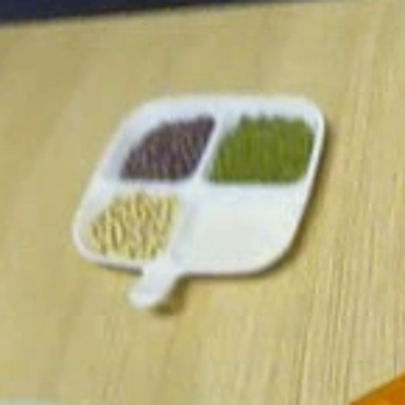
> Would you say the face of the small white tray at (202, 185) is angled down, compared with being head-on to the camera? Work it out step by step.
Normal (right, down, forward): (-0.35, -0.67, -0.66)
Result: no
